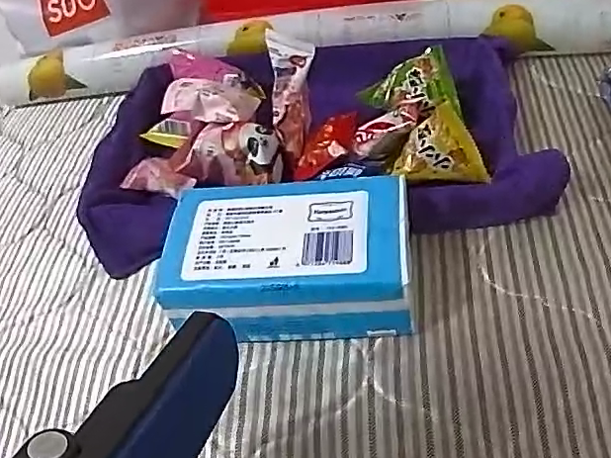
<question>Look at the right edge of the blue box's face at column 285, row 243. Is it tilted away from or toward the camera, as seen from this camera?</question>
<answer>Toward.</answer>
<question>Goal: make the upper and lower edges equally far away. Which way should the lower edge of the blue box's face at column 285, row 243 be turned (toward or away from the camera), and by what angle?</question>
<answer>Turn it away from the camera by 40°.</answer>
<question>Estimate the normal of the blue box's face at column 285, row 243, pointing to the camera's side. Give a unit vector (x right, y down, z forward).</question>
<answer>[-0.20, -0.64, -0.74]</answer>
